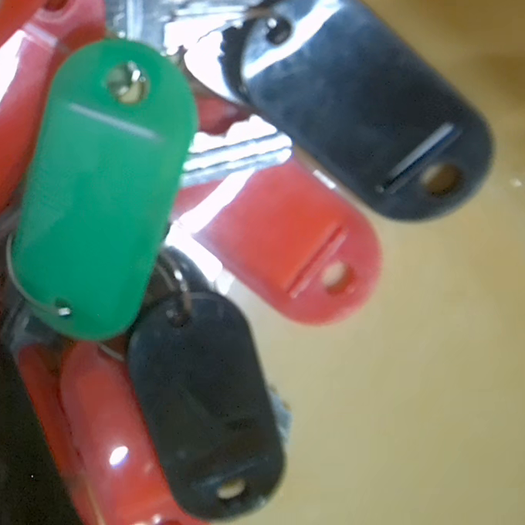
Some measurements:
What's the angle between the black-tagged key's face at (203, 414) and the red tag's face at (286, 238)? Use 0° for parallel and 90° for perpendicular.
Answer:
8 degrees.
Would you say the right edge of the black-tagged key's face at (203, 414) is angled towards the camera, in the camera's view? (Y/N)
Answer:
N
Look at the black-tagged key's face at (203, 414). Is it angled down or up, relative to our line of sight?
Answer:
Down.
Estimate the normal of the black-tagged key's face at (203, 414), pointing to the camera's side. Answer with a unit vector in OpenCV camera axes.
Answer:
x=0.49, y=0.43, z=-0.76
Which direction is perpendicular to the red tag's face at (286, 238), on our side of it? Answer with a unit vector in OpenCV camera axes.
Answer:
x=0.38, y=0.41, z=-0.83
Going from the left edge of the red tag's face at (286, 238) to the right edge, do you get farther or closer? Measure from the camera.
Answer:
Farther.
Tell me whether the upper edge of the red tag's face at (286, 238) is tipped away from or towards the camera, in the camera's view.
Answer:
Towards the camera.
